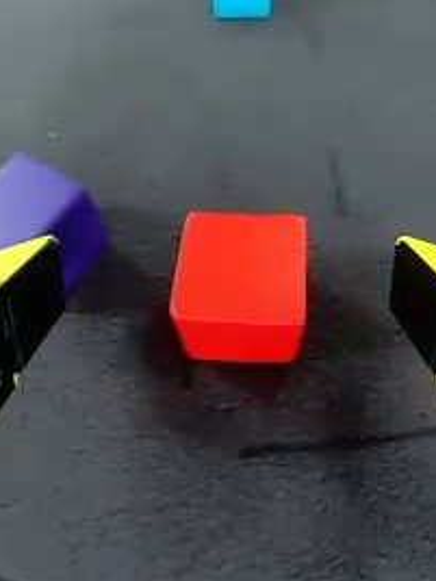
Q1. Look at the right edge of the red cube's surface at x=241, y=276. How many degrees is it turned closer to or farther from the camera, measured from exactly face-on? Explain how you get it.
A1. Normal (right, down, forward): x=-0.07, y=-0.41, z=-0.91
Result: 2 degrees closer

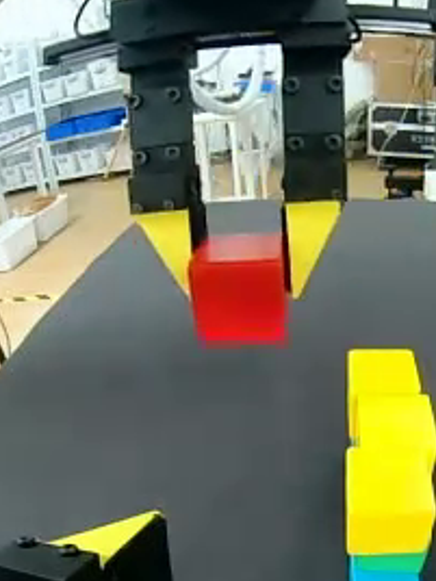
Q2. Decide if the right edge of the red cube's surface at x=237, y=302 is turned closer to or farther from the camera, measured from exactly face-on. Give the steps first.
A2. Normal (right, down, forward): x=-0.19, y=0.36, z=-0.91
Result: Closer

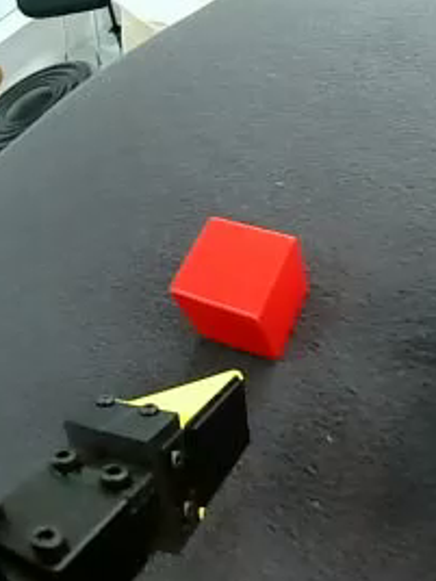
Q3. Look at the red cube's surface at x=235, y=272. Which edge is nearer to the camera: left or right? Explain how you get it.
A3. Normal (right, down, forward): x=-0.29, y=-0.49, z=-0.82
Result: Right

